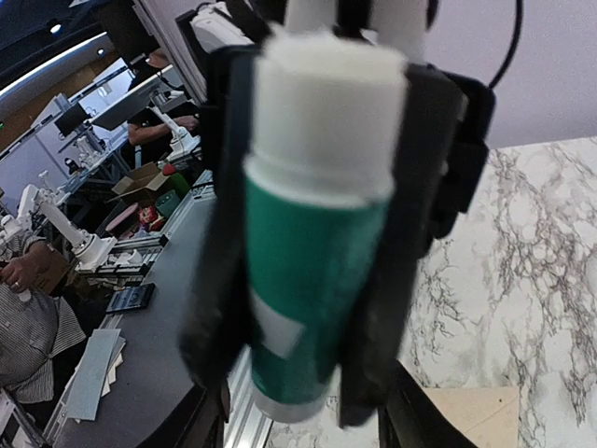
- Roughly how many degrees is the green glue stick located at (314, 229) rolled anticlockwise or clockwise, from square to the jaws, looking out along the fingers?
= clockwise by 5°
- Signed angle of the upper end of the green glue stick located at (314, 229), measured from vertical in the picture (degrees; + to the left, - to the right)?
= -7
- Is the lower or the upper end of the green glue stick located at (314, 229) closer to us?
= upper
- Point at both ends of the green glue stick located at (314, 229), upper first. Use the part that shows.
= (335, 35) and (287, 422)
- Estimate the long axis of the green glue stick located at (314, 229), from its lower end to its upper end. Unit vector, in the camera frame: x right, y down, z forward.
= x=0.08, y=-0.87, z=-0.48
